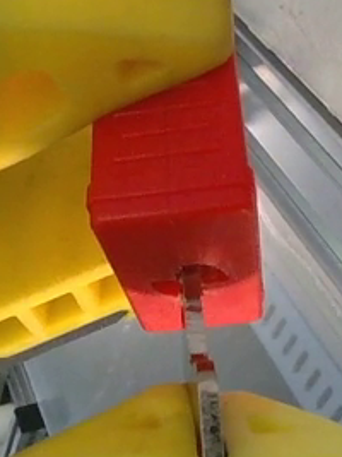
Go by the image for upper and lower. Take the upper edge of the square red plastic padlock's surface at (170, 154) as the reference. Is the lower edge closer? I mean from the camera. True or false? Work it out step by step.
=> Normal (right, down, forward): [-0.18, -0.42, -0.89]
Result: True
